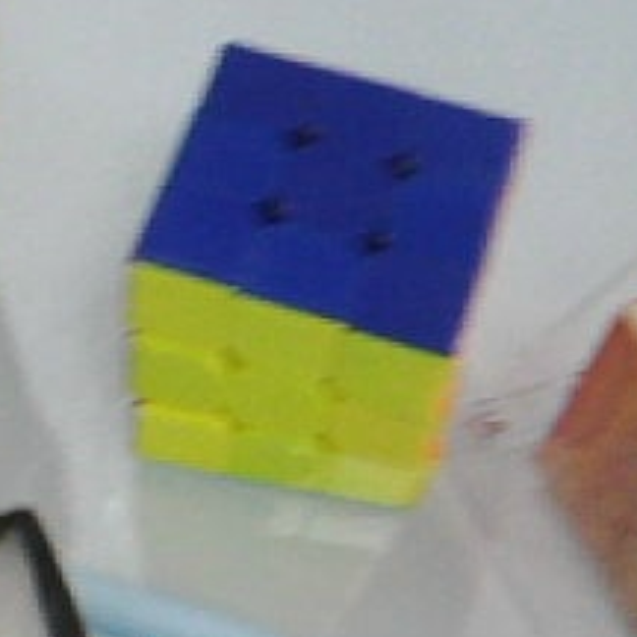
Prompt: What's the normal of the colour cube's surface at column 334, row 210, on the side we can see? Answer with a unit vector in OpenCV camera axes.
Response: (0.18, -0.59, -0.78)

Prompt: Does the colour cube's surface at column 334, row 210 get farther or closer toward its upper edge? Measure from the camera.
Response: farther

